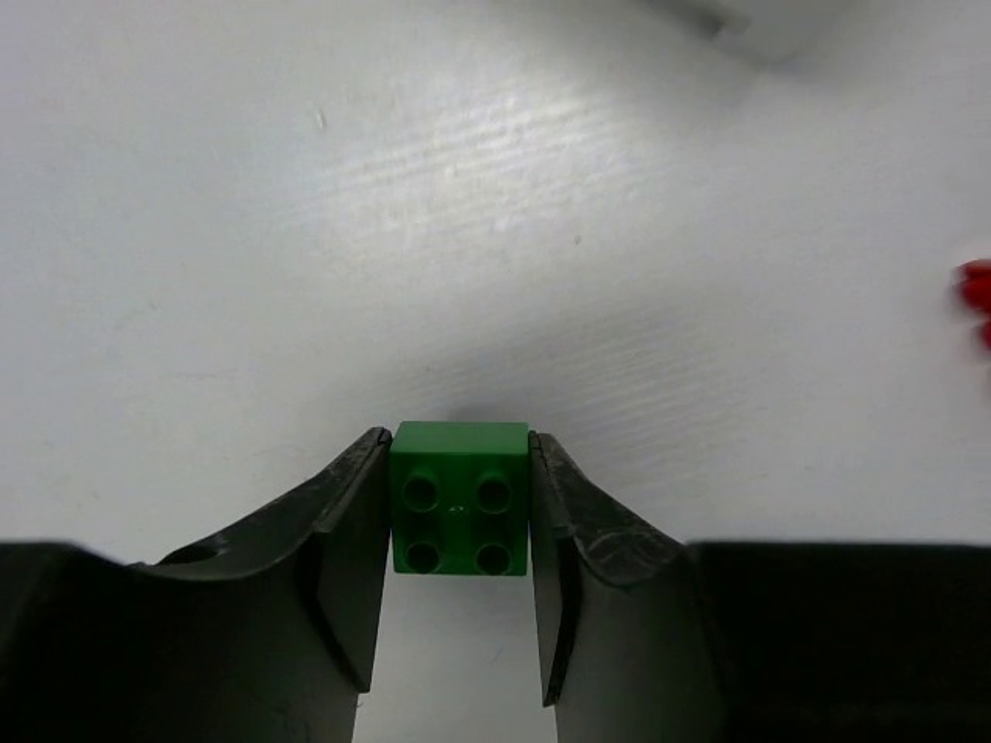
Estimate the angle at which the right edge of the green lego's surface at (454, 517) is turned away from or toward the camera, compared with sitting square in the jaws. 2° toward
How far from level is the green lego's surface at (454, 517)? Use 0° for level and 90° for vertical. 3°
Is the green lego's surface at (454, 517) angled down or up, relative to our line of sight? down
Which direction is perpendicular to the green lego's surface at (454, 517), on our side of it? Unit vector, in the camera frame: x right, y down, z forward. x=-0.02, y=0.24, z=-0.97
